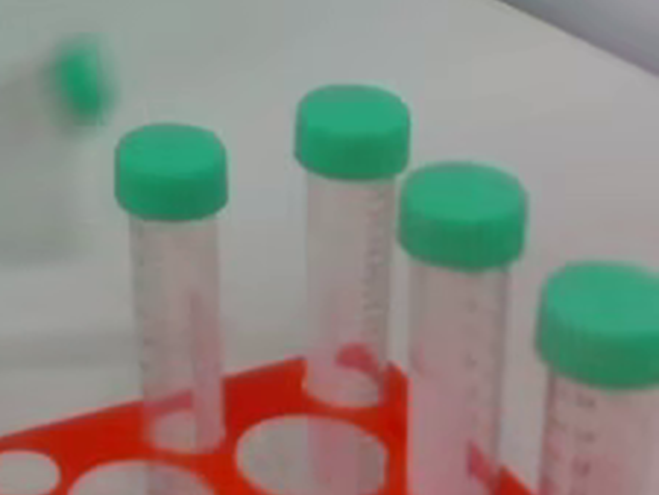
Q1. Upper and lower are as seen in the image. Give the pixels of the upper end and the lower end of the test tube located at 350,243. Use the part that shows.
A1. 354,86 and 345,404

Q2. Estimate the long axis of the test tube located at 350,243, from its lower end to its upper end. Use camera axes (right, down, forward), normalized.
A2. x=0.04, y=-0.82, z=-0.57

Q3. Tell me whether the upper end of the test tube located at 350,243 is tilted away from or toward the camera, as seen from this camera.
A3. Toward the camera

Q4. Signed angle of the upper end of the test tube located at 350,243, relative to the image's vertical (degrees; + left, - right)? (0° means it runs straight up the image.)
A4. -2

